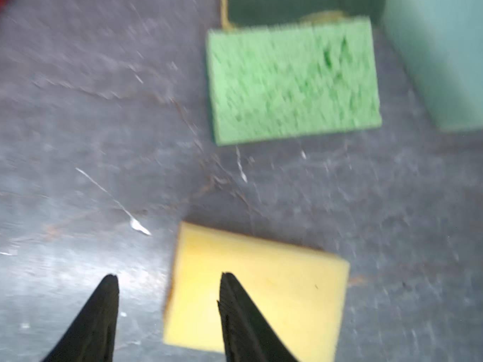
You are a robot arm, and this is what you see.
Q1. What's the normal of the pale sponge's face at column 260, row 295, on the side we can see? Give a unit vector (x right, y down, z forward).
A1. (0.31, 0.10, -0.95)

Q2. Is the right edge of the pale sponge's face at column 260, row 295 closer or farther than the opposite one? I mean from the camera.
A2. Farther

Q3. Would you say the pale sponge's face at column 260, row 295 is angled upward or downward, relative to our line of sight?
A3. Down

